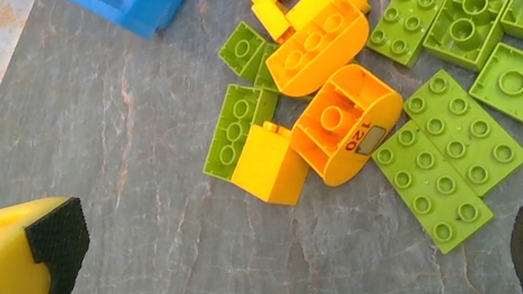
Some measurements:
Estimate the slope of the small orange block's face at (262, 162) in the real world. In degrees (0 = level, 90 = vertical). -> 1°.
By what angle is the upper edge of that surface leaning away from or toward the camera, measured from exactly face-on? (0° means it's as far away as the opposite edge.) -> 9° away.
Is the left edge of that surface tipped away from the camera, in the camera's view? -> Yes.
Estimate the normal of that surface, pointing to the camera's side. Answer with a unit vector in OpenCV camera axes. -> x=-0.61, y=-0.15, z=-0.78
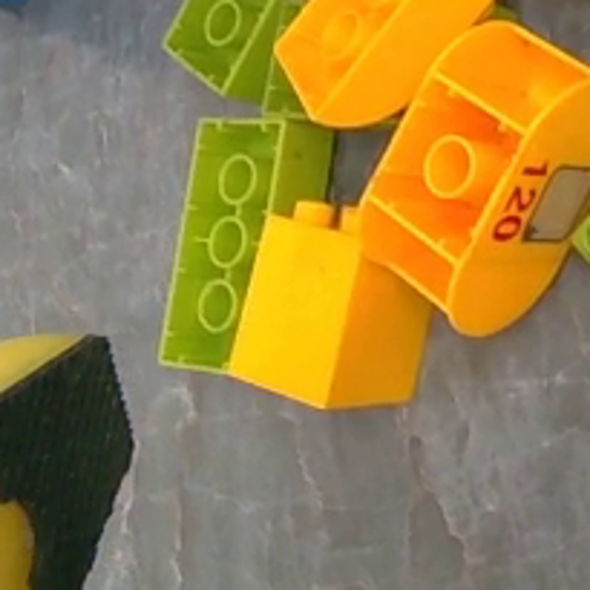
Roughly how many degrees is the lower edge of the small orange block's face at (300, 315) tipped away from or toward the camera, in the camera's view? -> 1° toward.
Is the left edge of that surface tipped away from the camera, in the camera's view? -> Yes.
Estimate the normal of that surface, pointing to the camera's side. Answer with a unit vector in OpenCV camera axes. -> x=-0.68, y=-0.02, z=-0.73
